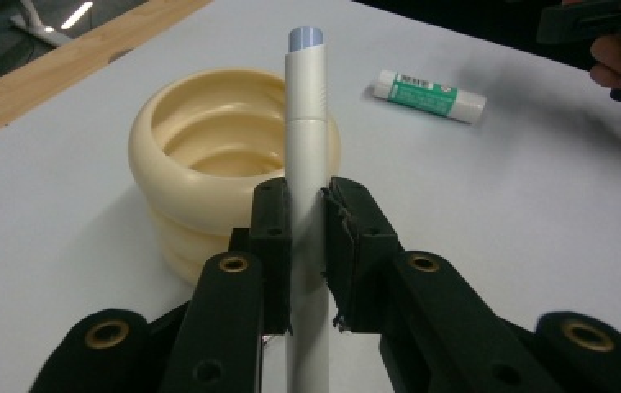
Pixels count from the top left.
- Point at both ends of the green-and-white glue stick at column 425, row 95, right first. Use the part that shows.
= column 482, row 111 and column 372, row 81
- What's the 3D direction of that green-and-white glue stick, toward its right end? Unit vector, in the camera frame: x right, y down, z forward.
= [0.94, 0.32, -0.09]
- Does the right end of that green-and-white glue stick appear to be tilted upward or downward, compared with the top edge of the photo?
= downward
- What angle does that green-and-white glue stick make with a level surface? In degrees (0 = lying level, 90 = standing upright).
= 0°
